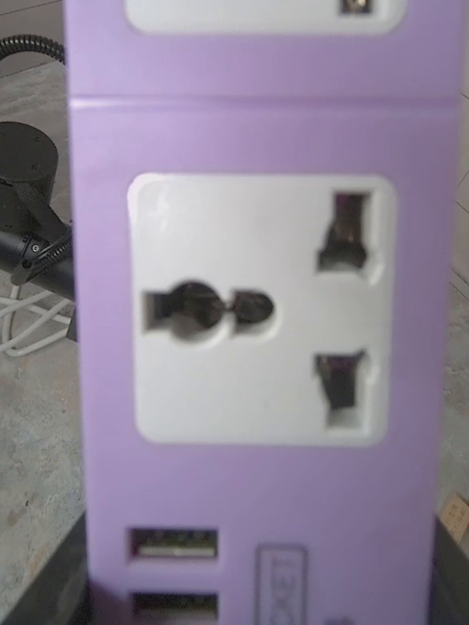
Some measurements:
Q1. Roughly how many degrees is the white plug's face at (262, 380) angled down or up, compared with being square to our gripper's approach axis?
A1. Up by 18°.

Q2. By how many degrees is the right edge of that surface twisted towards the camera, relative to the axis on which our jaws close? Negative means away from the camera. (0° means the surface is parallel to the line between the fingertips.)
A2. 1

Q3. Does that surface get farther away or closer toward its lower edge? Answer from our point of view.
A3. Farther away.

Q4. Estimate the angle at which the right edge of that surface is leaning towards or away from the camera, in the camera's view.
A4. Towards by 1°.

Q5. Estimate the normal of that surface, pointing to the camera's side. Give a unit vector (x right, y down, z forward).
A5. [-0.07, 0.31, -0.95]

